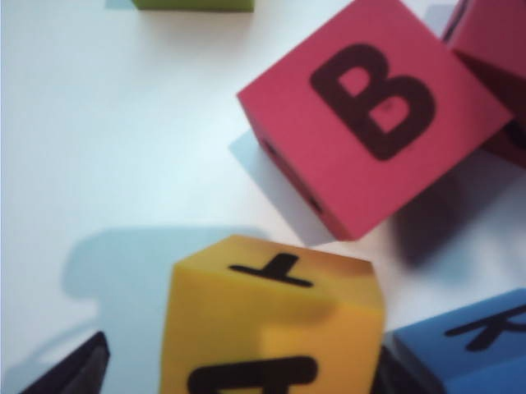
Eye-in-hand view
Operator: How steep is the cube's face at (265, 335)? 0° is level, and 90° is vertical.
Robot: 7 degrees
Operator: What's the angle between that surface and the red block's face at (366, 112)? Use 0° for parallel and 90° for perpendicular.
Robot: 8 degrees
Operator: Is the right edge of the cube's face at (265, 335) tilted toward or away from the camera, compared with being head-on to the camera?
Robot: toward the camera
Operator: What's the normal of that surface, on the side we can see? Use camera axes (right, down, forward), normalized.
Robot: [-0.18, -0.02, -0.98]
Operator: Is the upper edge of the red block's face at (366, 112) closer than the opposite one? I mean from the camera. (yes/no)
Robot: no
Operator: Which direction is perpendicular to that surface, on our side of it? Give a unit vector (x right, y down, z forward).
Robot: [-0.11, -0.14, -0.98]
